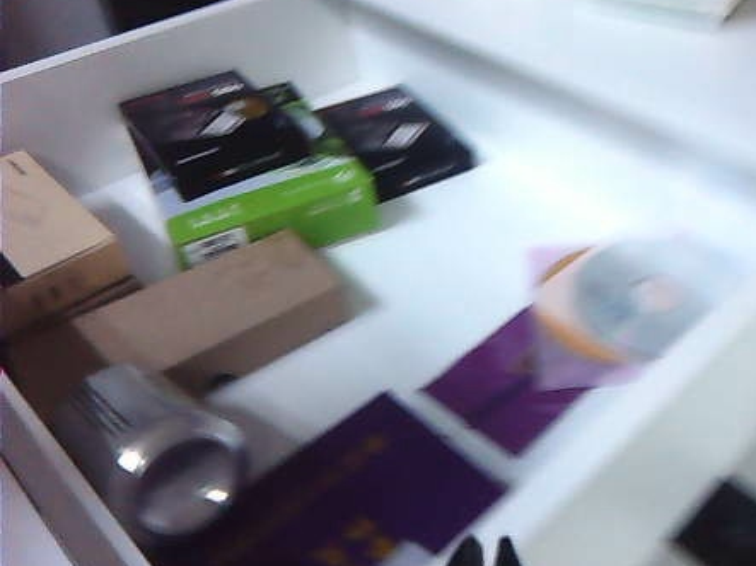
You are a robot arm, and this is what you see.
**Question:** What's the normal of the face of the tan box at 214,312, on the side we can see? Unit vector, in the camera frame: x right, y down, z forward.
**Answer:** [-0.13, -0.74, -0.66]

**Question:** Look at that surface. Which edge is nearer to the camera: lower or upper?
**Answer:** Lower.

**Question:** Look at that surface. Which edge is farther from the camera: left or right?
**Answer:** Left.

